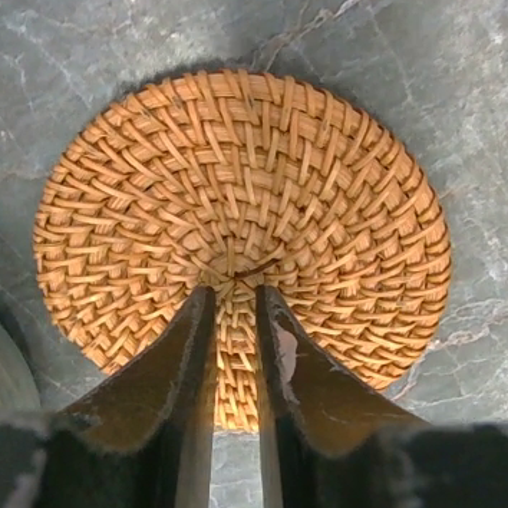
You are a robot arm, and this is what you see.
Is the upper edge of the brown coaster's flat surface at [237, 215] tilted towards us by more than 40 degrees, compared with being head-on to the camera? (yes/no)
No.
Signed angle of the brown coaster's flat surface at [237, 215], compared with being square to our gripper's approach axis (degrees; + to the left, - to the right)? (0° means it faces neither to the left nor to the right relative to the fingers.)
6
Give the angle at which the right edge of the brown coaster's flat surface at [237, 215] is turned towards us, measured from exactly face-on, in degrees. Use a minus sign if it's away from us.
6
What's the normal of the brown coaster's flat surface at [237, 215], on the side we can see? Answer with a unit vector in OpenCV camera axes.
[-0.07, 0.49, -0.87]
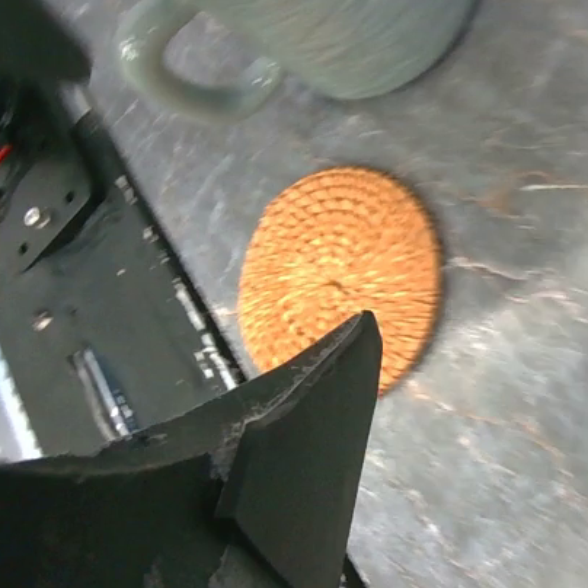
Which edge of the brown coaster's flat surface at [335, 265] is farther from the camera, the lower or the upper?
The upper edge.
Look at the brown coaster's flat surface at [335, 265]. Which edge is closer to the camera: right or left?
The right edge.
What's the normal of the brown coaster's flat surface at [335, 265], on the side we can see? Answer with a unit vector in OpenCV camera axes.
[-0.63, -0.11, -0.77]
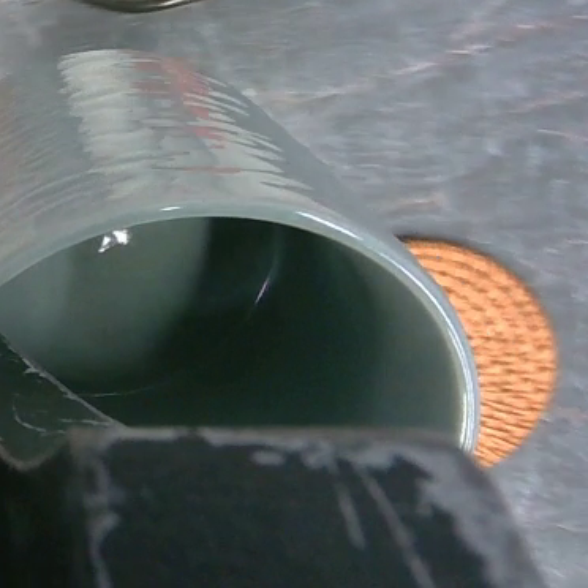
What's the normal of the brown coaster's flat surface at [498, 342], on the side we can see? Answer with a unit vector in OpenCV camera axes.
[0.30, 0.31, -0.90]
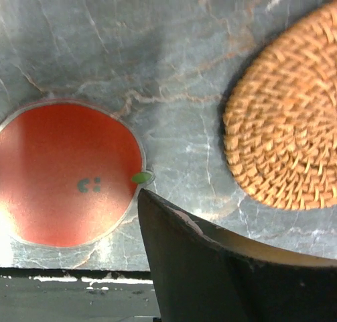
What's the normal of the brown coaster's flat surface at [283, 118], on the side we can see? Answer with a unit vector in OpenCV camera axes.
[0.33, 0.48, -0.81]
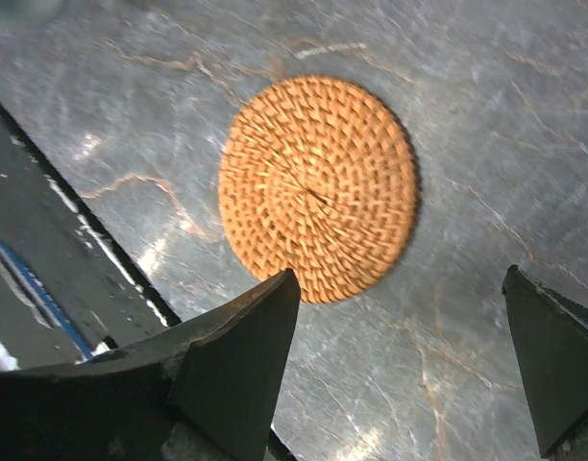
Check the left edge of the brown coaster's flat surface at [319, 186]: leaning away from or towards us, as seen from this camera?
Away from us.
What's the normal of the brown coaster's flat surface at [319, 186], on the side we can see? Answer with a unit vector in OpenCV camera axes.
[-0.53, 0.09, -0.84]
